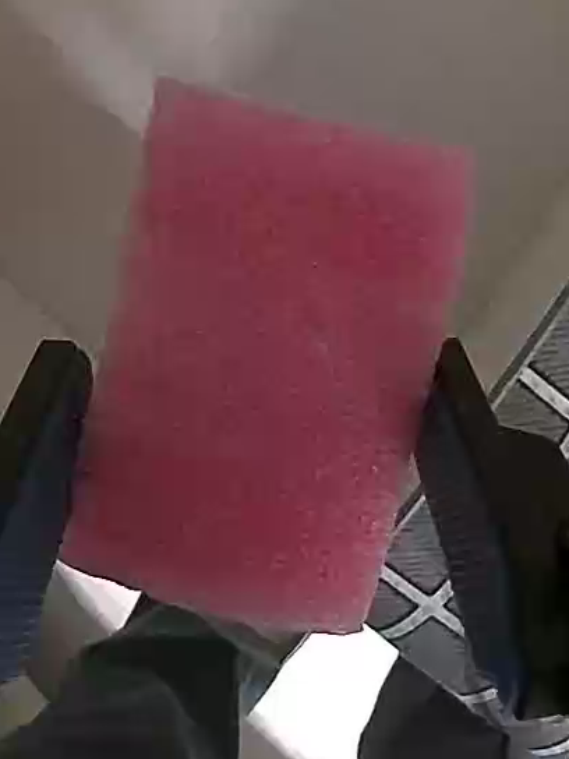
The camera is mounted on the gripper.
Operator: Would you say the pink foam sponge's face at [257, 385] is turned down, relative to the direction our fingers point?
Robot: no
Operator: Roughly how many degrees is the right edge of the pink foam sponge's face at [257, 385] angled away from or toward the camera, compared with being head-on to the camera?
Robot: 4° toward
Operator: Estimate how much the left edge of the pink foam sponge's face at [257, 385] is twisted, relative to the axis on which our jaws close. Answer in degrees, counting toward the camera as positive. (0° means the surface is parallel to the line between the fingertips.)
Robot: -4
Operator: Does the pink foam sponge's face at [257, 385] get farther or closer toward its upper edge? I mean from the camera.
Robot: closer
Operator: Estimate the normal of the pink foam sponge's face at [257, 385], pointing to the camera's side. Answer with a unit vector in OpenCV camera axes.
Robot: (-0.03, 0.16, -0.99)
